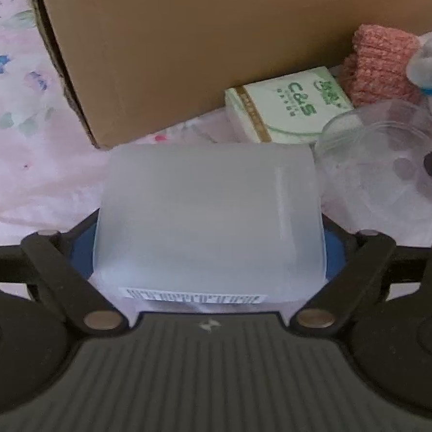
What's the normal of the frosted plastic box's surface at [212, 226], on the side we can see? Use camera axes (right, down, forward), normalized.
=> x=-0.06, y=-0.47, z=-0.88
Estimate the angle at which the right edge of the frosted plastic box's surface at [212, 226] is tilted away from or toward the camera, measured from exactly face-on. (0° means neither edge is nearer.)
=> 5 degrees toward the camera
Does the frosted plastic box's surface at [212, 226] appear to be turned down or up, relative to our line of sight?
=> Up
